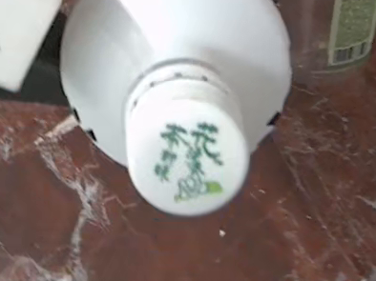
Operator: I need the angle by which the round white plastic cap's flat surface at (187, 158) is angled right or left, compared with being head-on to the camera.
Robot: Right by 4°
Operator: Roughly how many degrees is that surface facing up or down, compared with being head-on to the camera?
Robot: Down by 30°
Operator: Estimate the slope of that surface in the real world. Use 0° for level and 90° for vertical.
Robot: 54°
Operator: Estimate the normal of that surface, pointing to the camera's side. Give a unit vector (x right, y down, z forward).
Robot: x=0.06, y=0.48, z=-0.88
